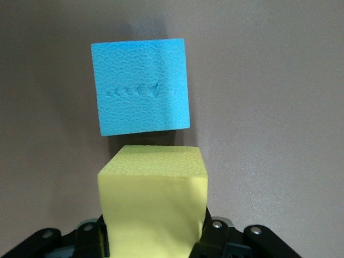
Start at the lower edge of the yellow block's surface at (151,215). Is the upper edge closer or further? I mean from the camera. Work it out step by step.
Normal (right, down, forward): (-0.02, 0.22, -0.97)
Result: closer
